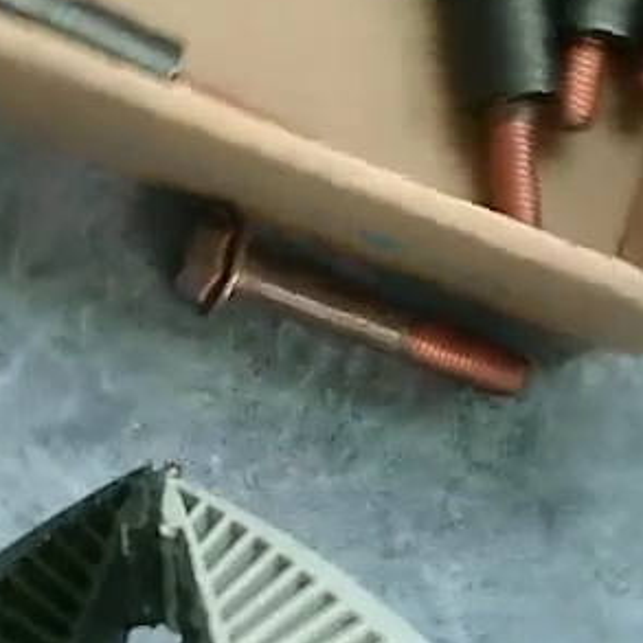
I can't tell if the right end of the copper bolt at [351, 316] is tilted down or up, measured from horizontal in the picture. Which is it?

down

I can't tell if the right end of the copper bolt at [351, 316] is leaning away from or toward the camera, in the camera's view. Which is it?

away

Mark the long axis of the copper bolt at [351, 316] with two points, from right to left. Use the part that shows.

[525, 383] and [186, 252]

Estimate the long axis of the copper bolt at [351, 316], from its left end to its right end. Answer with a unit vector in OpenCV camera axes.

[0.88, 0.34, 0.32]

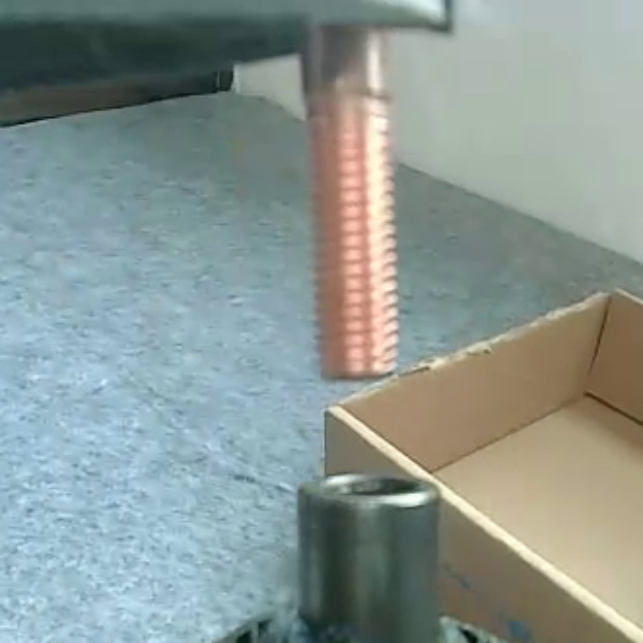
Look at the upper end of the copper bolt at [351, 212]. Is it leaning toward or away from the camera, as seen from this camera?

away

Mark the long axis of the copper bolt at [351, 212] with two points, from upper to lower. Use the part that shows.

[344, 26] and [357, 378]

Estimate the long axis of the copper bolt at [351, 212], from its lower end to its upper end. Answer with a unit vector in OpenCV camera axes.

[-0.02, -0.97, 0.22]

